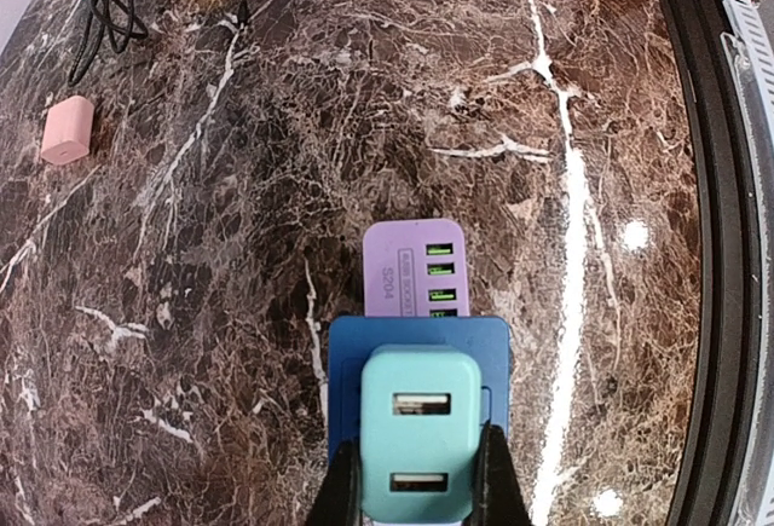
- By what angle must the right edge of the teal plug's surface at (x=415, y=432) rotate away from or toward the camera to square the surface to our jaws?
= Turn it 4° away from the camera
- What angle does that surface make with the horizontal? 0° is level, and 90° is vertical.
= 10°
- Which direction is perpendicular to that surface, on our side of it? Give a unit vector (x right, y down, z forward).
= [-0.06, -0.31, -0.95]
